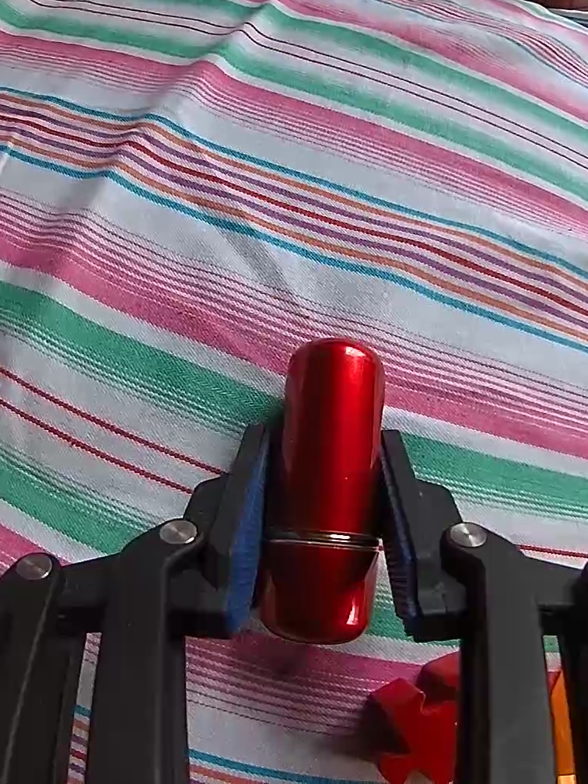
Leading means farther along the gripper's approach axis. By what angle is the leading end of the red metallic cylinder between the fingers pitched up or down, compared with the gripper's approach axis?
Up by 51 deg
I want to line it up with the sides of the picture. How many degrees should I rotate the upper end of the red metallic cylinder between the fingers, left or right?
Turn it left by 7 deg
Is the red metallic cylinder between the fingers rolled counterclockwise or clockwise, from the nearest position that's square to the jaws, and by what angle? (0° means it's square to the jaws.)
Clockwise by 8 deg
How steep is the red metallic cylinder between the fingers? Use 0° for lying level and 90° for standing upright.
2 deg
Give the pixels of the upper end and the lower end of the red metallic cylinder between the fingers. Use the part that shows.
column 342, row 339 and column 307, row 642
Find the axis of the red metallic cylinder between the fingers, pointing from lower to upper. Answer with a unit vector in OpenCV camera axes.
[0.13, -0.96, 0.25]
